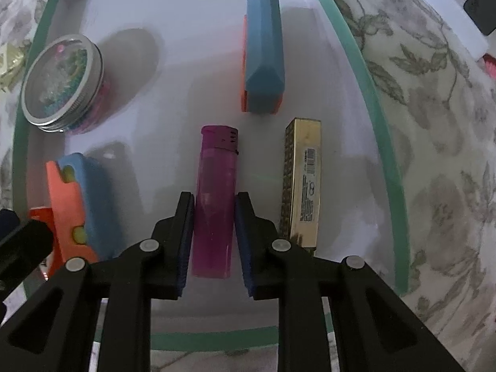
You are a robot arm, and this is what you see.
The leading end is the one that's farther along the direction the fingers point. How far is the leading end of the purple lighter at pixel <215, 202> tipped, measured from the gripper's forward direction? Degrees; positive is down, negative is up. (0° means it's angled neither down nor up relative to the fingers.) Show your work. Ends: upper <220, 125>; lower <210, 278>
Axis, lower to upper (right, down, forward): x=0.05, y=-1.00, z=0.07
Fingers: x=-0.14, y=-0.45, z=0.88
Result: -60
